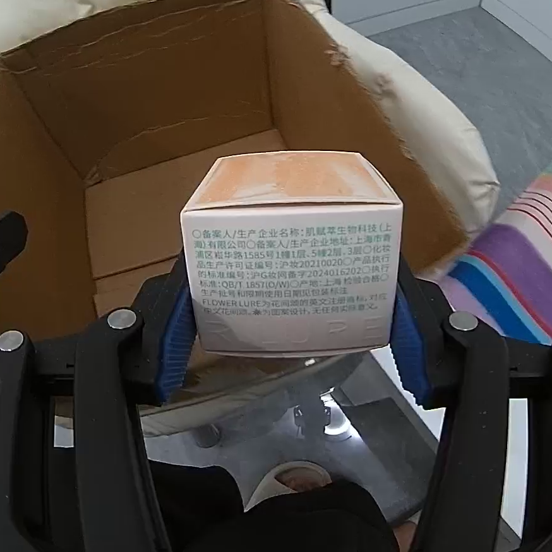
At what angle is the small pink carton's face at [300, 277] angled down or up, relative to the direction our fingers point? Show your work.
Normal (right, down, forward): [-0.04, 0.45, -0.89]
Fingers: [0.02, -0.56, 0.83]
Result: up by 7°
